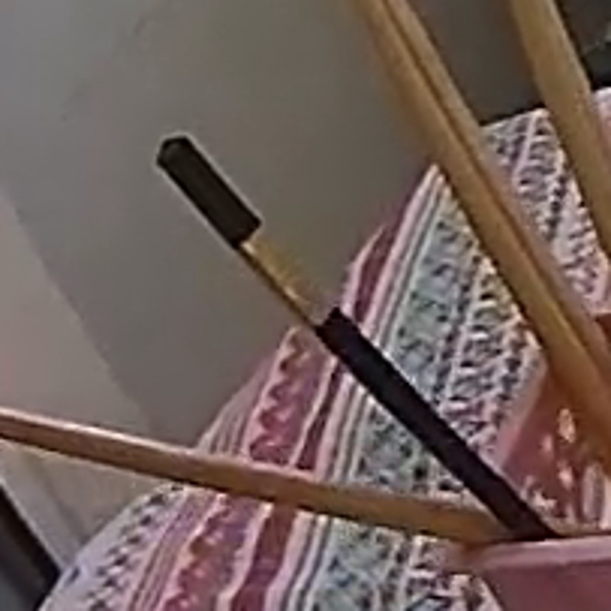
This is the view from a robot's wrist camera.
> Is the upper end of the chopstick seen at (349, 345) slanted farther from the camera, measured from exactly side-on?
No.
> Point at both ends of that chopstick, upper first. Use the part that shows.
(163, 143) and (545, 538)
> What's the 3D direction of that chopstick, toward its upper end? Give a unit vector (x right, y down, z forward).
[-0.69, -0.68, -0.24]
